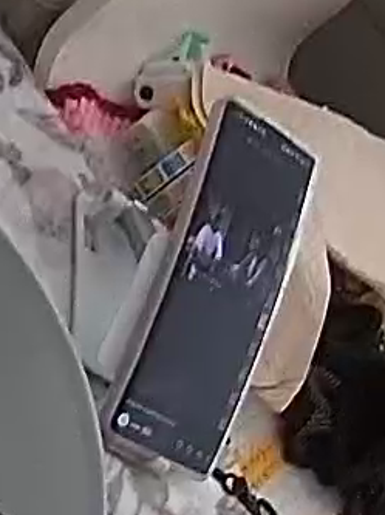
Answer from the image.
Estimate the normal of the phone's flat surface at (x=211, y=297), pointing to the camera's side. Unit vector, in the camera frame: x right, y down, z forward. (0.61, 0.06, -0.79)
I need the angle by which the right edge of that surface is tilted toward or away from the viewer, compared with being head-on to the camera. 39 degrees away from the viewer
